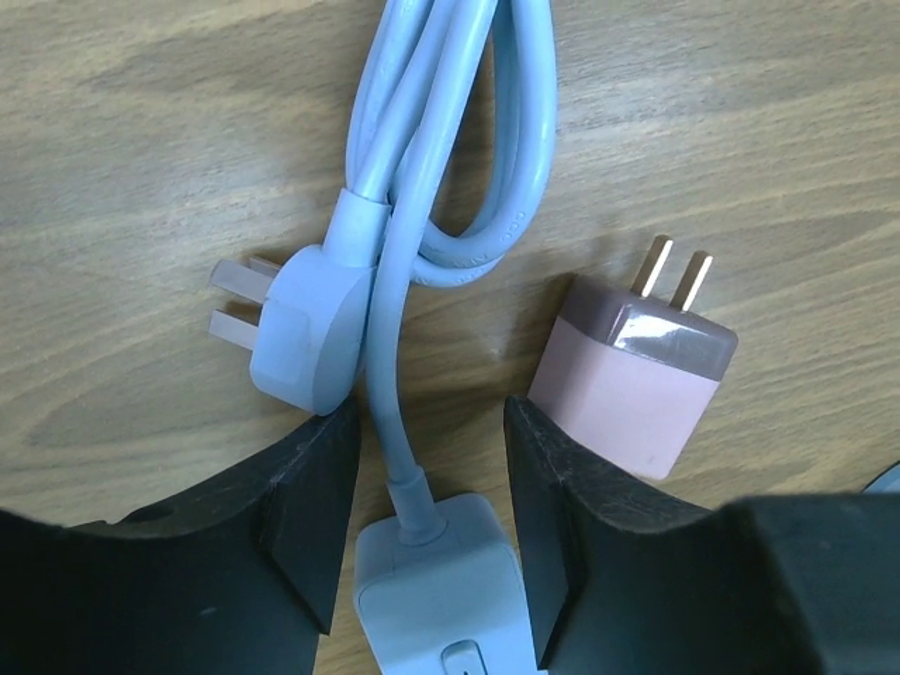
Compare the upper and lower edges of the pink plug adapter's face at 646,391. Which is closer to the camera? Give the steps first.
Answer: Normal (right, down, forward): x=0.15, y=0.27, z=-0.95
Result: Upper.
